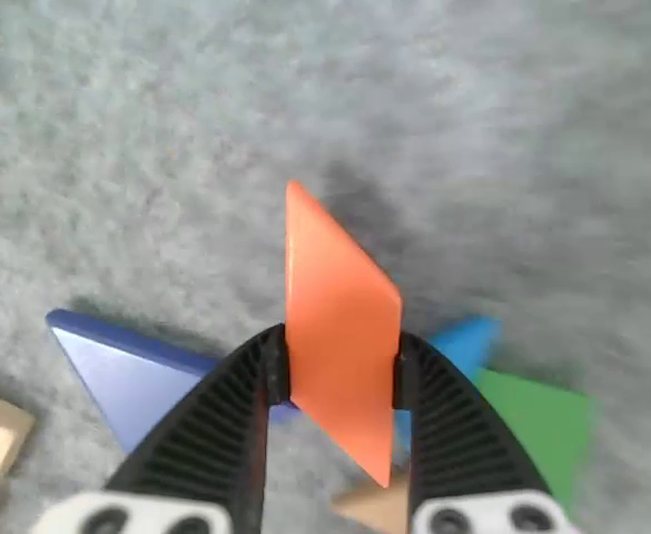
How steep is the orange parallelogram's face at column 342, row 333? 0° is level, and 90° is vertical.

6°.

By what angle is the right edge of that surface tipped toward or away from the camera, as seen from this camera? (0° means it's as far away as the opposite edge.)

Toward by 6°.

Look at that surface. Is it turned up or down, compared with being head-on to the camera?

Down.

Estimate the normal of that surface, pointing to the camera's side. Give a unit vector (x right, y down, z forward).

(-0.12, 0.30, -0.95)

